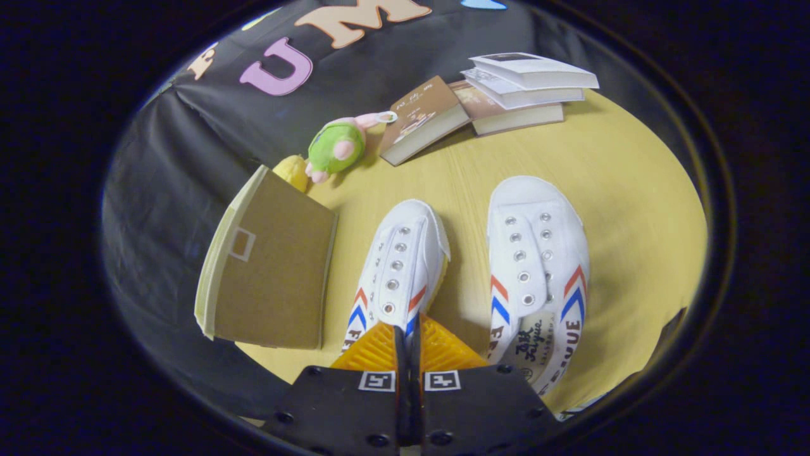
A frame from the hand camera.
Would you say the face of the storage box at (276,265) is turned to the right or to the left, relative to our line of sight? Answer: to the right
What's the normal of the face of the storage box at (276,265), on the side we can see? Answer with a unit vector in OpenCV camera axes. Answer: x=0.88, y=-0.24, z=-0.40
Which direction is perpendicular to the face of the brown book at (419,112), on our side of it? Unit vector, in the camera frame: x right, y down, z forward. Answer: x=-0.69, y=-0.37, z=-0.62
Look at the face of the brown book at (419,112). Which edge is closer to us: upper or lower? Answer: the lower edge
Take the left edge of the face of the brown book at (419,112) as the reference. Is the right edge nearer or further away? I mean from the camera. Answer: nearer
